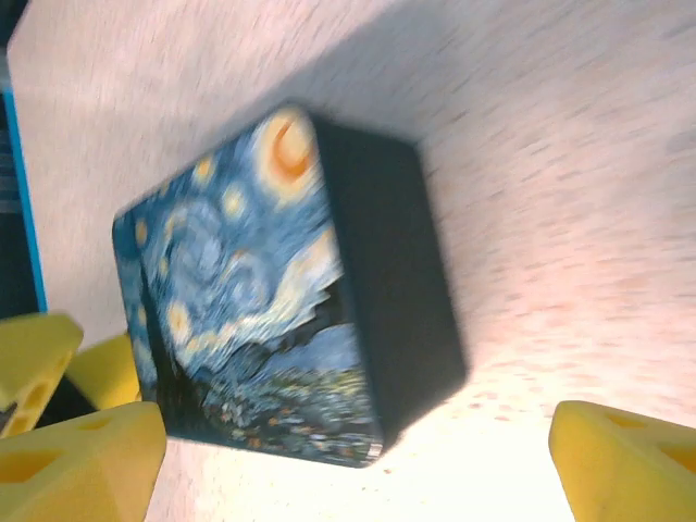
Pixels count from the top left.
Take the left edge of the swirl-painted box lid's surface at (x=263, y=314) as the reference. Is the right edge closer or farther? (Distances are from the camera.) closer
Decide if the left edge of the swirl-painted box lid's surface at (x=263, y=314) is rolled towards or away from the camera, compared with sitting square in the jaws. away from the camera
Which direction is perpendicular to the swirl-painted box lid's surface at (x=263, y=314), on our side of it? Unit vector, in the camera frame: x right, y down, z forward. [-0.63, 0.09, -0.77]
